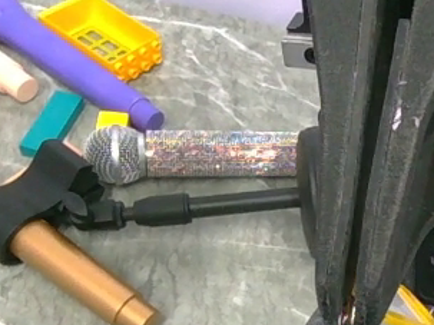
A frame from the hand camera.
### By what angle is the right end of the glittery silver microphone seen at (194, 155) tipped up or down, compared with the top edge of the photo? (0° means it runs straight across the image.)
Down by 2 deg

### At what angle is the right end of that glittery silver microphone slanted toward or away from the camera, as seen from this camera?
Away from the camera by 6 deg

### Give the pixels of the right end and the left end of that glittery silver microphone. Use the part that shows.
(297, 158) and (83, 152)

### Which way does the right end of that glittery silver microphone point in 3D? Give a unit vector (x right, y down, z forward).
(0.99, 0.01, 0.13)

